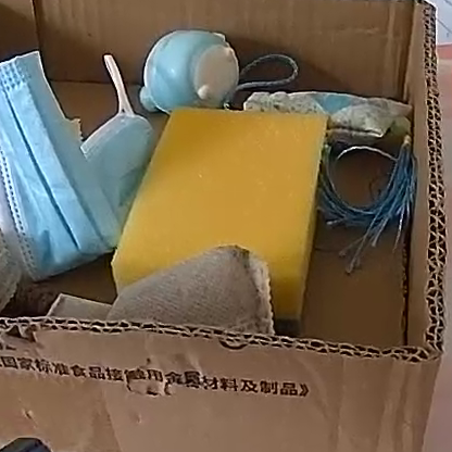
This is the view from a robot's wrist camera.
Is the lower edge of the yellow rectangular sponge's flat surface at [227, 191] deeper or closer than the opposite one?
closer

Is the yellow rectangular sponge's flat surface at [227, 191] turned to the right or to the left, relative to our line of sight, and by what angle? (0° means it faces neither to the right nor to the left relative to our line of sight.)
left by 7 degrees

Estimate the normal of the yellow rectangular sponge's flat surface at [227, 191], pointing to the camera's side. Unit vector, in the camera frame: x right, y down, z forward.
(-0.09, -0.71, -0.70)

